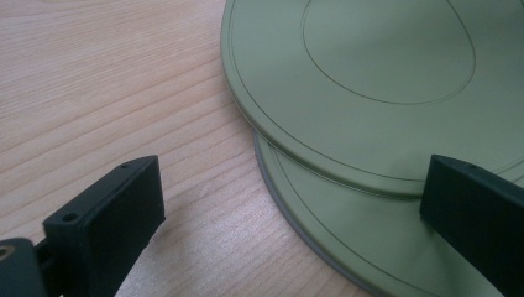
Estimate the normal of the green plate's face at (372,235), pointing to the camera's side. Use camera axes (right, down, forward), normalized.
[-0.06, -0.42, -0.91]
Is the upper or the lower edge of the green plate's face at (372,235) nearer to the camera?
Lower
